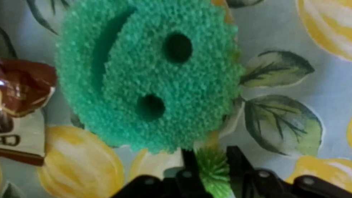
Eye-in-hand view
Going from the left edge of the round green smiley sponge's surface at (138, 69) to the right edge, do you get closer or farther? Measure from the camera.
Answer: closer
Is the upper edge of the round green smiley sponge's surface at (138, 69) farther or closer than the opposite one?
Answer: closer
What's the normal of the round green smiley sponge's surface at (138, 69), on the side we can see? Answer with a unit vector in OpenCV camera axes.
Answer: [-0.14, 0.28, -0.95]
